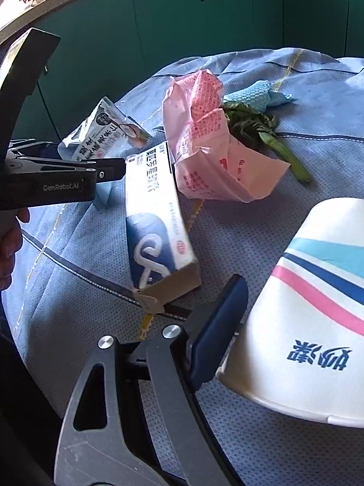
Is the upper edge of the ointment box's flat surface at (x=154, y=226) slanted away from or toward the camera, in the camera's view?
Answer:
away
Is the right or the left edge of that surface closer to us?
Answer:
right
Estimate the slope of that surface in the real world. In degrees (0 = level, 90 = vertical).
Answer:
1°
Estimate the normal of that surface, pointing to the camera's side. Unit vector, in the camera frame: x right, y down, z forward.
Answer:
(-0.41, -0.55, -0.73)
